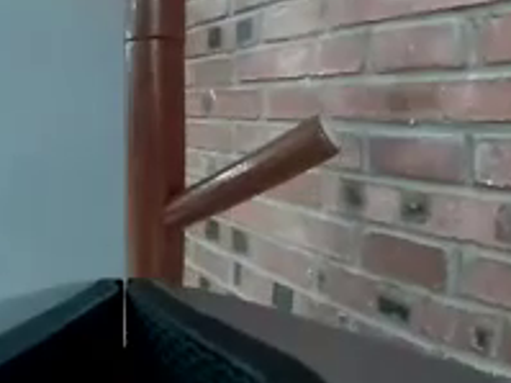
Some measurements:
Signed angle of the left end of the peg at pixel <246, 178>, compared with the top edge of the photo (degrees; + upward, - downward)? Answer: -28
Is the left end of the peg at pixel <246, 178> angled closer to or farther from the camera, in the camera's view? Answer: Farther from the camera.
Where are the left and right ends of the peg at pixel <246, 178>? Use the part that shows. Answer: <163, 220> and <330, 132>
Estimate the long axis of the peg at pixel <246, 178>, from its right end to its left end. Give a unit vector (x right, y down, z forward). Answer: x=-0.78, y=0.39, z=0.50
